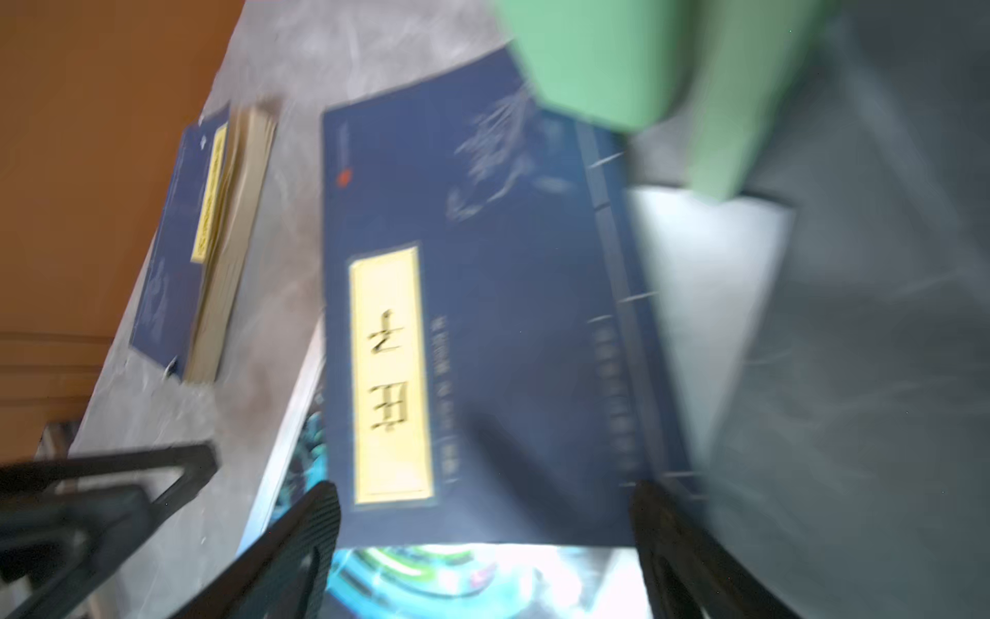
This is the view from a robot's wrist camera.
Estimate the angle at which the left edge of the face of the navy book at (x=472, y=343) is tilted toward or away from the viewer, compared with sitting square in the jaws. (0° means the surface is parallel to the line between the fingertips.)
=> 20° away from the viewer
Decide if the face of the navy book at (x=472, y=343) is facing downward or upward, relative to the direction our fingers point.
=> upward
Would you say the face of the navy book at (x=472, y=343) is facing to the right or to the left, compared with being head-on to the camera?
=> to the left
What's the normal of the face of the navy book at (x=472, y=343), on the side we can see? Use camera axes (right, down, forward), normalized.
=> (-0.29, -0.18, -0.94)
